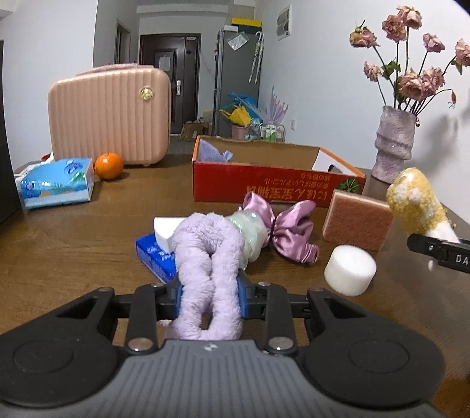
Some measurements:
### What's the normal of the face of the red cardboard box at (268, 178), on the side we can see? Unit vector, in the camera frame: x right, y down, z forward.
(0.09, 0.51, -0.85)

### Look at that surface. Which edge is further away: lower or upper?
Lower.

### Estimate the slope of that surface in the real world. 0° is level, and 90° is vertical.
88°.

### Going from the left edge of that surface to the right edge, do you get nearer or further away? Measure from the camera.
Further away.

